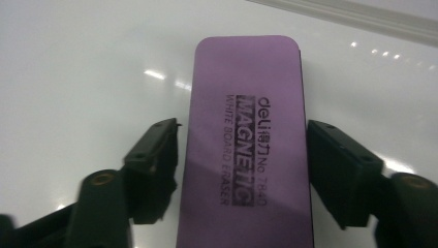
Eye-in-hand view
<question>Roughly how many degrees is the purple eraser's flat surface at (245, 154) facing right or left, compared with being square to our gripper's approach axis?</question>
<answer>6° left.</answer>
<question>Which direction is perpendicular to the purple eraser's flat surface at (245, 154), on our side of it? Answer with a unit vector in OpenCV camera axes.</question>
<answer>x=-0.09, y=-0.24, z=-0.97</answer>
